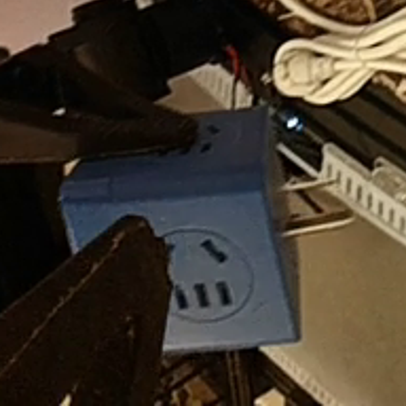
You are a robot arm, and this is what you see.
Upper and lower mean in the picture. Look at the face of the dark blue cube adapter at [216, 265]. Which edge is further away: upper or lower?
Lower.
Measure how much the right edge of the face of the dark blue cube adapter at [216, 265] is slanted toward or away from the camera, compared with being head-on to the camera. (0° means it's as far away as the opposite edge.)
Toward by 9 degrees.
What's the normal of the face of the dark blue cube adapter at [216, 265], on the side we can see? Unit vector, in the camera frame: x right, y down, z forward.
(-0.16, 0.44, -0.89)
